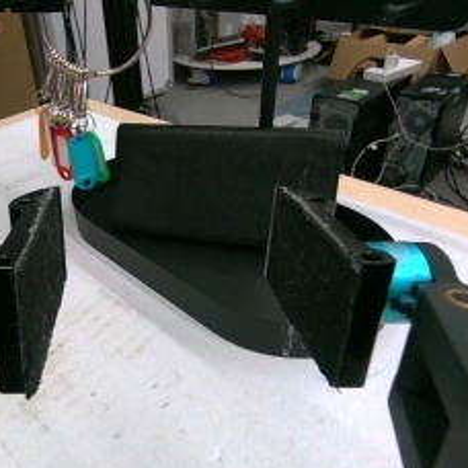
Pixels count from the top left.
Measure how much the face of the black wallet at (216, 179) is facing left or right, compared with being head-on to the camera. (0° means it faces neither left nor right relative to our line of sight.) Left by 12°
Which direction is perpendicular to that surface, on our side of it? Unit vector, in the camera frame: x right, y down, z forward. [-0.16, 0.06, -0.98]
